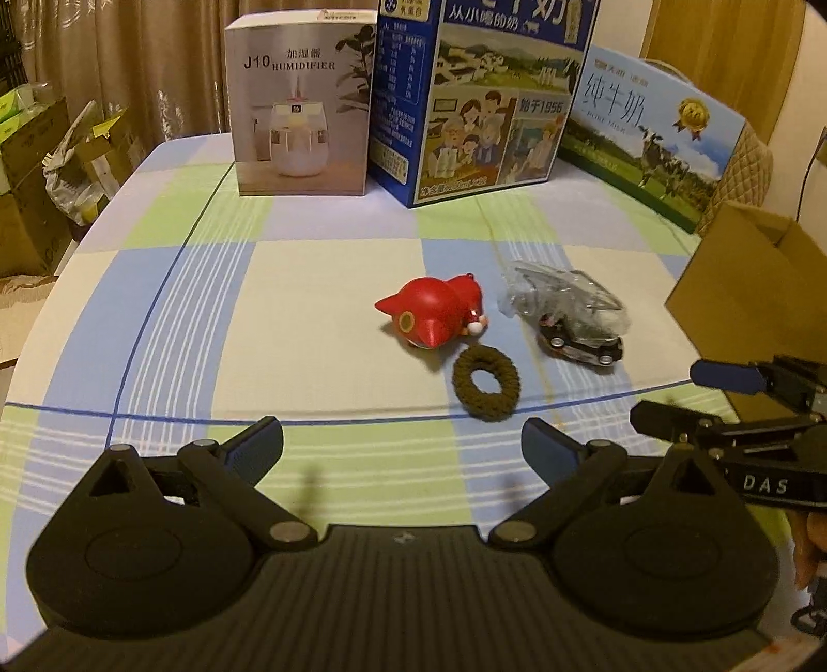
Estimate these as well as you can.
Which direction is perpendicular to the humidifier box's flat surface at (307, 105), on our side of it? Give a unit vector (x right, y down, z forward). x=0.09, y=0.77, z=-0.63
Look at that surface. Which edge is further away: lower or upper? The lower edge.
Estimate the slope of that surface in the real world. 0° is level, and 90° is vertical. 89°.
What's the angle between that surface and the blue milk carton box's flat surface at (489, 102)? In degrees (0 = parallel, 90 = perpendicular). 27°.
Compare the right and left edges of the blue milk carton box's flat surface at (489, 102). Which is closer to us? The left edge.
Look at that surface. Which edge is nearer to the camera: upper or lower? The upper edge.
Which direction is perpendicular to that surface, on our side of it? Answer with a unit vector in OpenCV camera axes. x=0.54, y=0.68, z=-0.50
